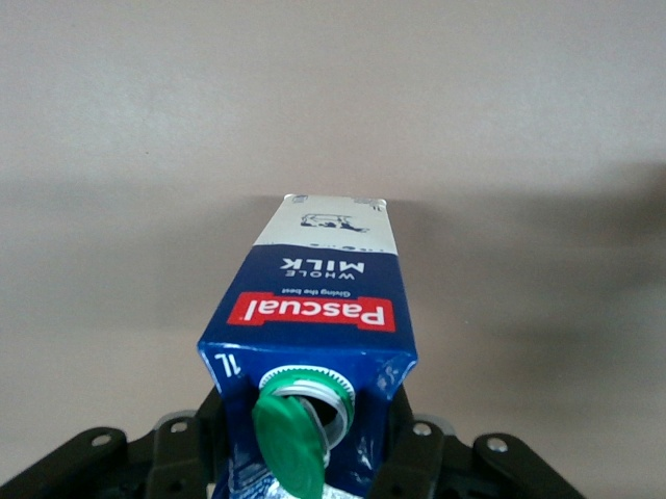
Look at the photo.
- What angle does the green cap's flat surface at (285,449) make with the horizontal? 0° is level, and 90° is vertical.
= 30°.
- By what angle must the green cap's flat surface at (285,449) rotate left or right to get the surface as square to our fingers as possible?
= Turn it 30° right.
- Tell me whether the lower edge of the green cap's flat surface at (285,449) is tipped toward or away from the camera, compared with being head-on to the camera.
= Away.
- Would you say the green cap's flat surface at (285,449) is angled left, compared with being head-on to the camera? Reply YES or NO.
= YES
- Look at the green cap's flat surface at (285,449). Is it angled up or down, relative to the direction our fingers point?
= Down.
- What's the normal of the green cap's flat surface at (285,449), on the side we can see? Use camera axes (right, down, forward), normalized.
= (-0.50, 0.23, -0.83)
